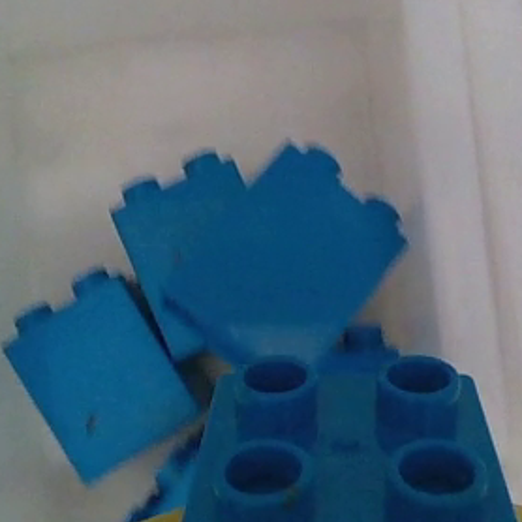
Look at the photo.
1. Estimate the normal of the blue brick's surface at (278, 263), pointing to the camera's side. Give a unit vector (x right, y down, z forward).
[-0.14, -0.14, -0.98]
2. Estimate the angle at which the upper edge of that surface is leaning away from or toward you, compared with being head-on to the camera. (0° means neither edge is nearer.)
away by 8 degrees
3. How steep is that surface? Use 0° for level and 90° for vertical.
5 degrees
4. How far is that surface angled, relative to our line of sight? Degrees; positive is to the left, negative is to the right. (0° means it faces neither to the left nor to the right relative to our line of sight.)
7
